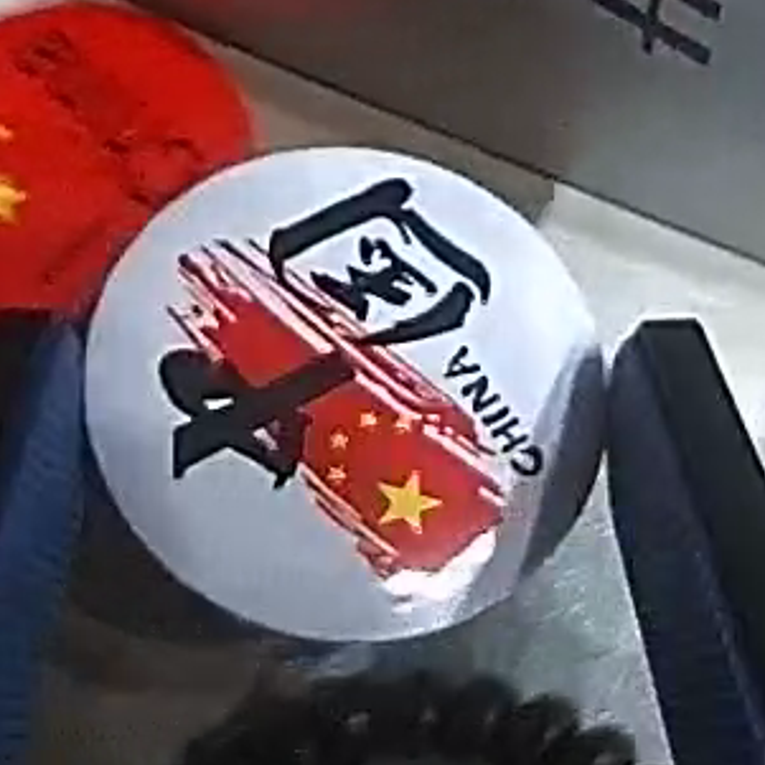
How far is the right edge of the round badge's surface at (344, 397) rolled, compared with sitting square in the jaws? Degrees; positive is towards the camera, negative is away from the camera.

-5

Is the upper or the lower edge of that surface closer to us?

Lower

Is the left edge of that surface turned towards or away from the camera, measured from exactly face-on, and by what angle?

5° towards

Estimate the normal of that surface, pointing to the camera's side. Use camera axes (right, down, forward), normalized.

[0.11, -0.32, -0.94]

